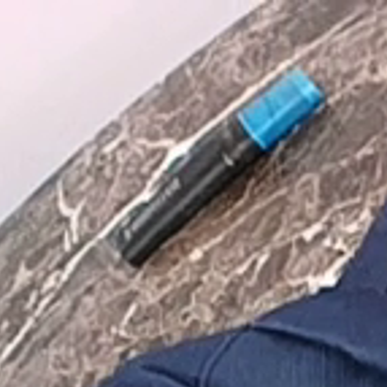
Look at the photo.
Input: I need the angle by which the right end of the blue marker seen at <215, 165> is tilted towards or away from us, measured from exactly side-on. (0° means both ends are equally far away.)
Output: 8° towards
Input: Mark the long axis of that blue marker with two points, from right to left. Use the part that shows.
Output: <312, 81> and <122, 255>
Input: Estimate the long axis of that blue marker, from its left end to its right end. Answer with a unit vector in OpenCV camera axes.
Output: [0.72, -0.67, -0.17]
